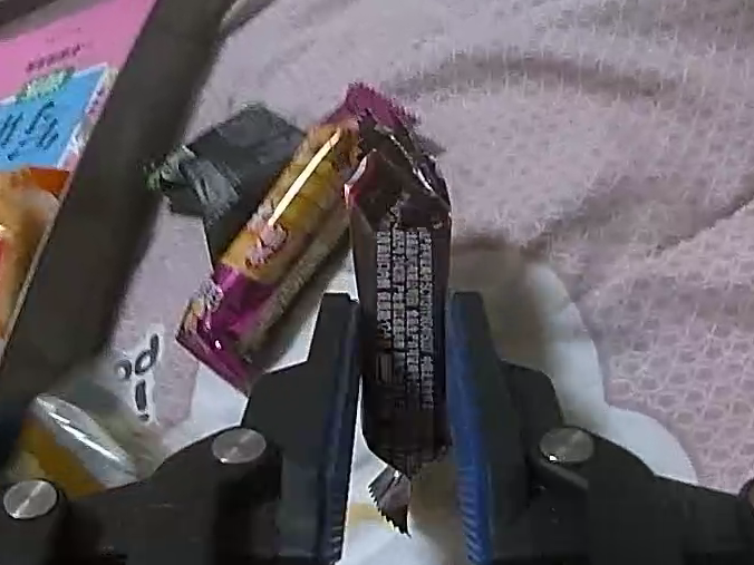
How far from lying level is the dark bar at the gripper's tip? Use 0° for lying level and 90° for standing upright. 23 deg.
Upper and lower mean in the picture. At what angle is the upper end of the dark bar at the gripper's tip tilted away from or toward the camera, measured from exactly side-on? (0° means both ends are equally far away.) Away by 6 deg.
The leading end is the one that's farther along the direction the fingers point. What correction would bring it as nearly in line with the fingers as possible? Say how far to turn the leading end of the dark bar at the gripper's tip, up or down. Turn it down by 57 deg.
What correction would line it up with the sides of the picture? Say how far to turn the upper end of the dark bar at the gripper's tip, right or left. Turn it right by 4 deg.
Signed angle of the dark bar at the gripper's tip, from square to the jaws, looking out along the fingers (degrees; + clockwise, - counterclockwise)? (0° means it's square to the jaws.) -4
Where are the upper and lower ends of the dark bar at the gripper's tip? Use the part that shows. (390,89) and (414,479)
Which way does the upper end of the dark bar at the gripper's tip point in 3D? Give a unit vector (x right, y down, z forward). [-0.05, -0.99, 0.11]
